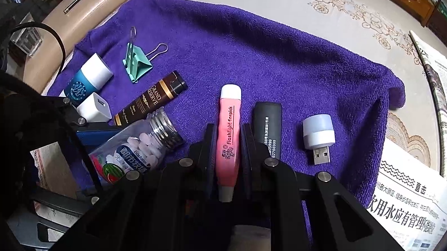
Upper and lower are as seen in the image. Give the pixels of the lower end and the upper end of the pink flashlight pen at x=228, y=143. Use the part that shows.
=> x=225, y=202 and x=230, y=84
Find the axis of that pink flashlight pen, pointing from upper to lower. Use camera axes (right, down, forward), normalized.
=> (-0.06, 0.95, -0.32)
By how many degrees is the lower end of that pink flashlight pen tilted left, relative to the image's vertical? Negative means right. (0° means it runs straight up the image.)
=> 3
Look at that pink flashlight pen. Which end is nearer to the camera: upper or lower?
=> lower
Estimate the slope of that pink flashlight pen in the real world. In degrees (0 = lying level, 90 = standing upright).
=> 1°
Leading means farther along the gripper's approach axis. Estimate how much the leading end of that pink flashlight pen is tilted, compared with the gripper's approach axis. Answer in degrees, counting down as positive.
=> -43
